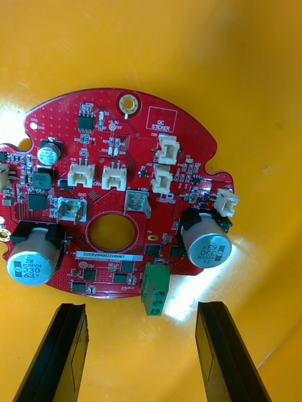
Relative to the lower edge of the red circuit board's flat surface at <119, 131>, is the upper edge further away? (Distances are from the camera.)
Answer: no
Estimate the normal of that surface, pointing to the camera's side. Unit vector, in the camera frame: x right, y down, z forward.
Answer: (0.12, 0.46, -0.88)
